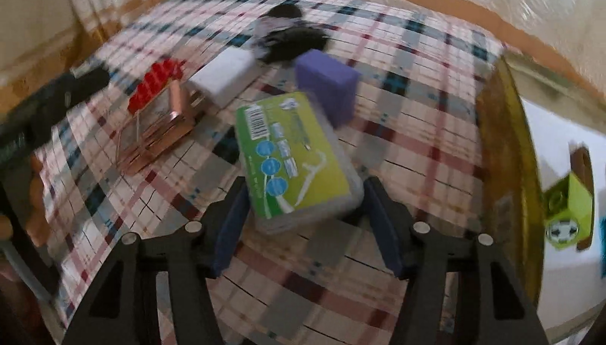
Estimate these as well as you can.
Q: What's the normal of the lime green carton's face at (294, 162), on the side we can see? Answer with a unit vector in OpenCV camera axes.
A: x=-0.09, y=-0.43, z=-0.90
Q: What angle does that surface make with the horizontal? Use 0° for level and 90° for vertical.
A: 1°
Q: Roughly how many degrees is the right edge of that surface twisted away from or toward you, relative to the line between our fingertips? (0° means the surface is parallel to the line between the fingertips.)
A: Toward by 5°
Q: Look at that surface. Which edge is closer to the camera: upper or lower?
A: Lower
